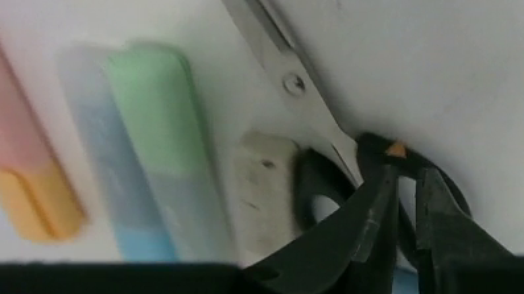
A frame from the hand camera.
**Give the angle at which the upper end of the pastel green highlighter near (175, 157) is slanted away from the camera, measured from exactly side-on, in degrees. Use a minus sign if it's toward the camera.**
-41

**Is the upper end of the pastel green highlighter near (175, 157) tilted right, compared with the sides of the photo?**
Nope

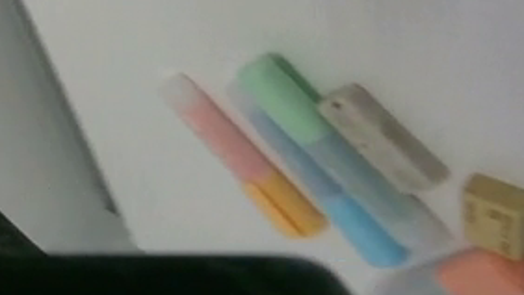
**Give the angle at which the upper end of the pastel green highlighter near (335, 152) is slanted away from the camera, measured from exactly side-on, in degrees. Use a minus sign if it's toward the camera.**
-21

